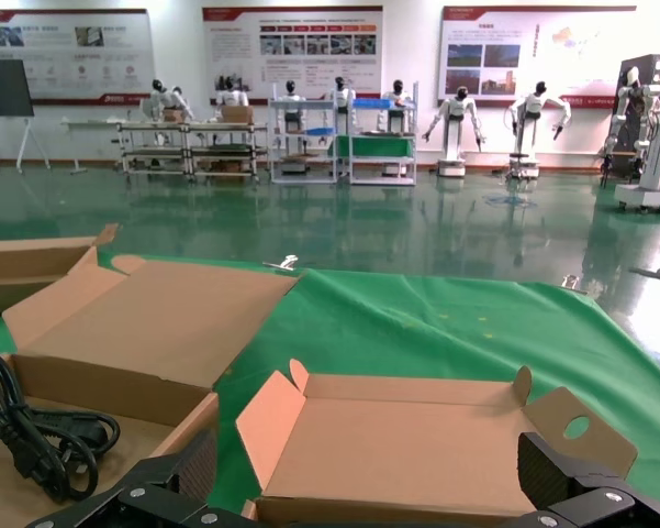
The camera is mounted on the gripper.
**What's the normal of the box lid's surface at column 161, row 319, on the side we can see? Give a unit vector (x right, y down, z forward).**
x=0.02, y=-0.91, z=-0.41

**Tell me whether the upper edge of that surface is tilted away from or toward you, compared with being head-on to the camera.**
Away from me.

